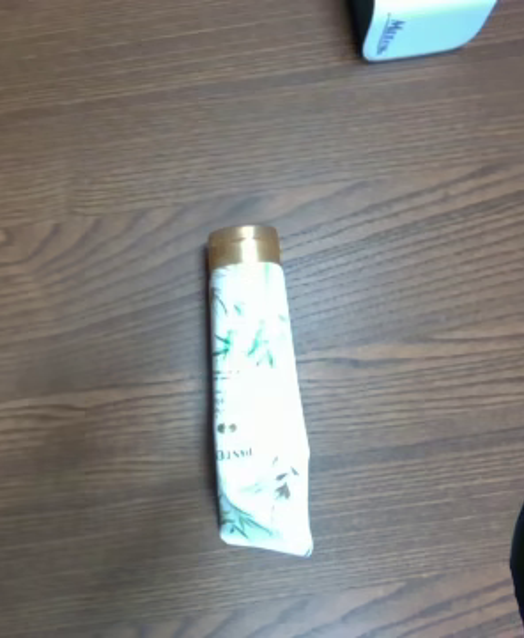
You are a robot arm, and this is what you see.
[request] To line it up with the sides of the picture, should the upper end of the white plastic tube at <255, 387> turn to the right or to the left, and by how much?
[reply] Turn it right by 4 degrees.
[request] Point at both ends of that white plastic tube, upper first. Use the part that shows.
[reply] <243, 227> and <267, 557>
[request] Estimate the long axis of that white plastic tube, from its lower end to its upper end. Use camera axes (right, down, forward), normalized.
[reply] (-0.07, -0.99, 0.15)
